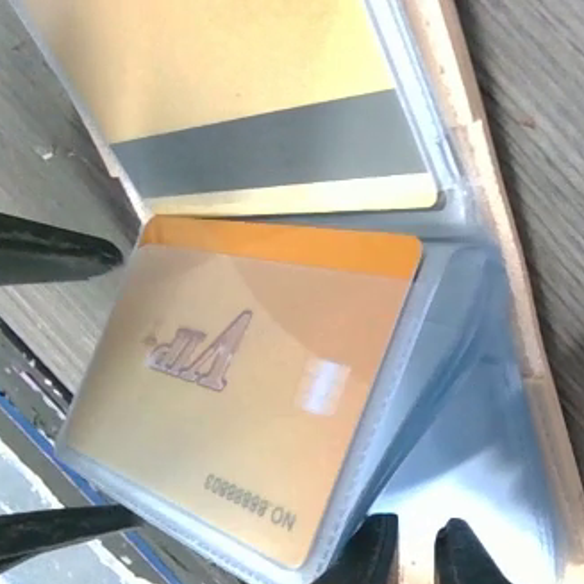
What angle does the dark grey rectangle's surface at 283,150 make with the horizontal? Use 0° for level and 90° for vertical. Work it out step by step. Normal (right, down, forward): (-0.64, 0.56, -0.52)
Up: (-0.68, 0.47, -0.56)
Result: 6°.
